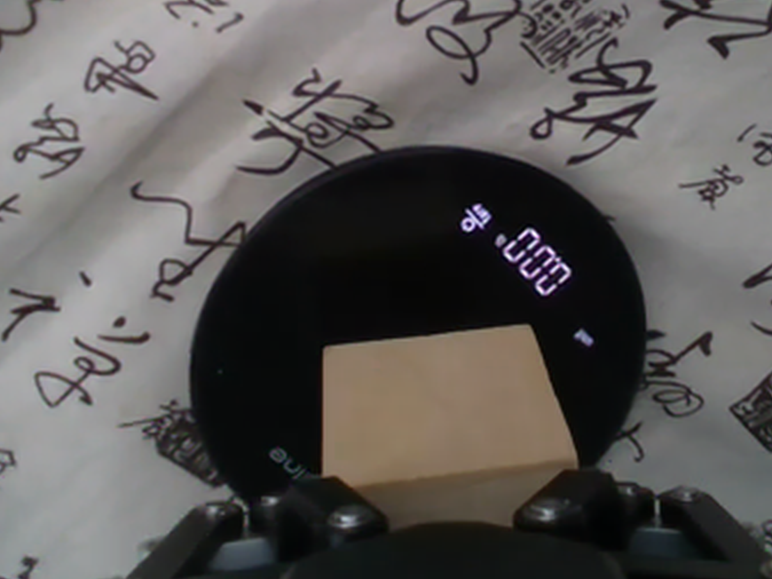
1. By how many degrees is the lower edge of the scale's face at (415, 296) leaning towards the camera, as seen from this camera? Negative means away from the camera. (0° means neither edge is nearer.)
-26
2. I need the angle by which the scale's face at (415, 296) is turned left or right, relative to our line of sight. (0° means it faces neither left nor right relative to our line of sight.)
right by 10°
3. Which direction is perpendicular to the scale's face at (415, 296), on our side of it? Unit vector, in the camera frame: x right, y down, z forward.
[0.13, 0.43, -0.90]
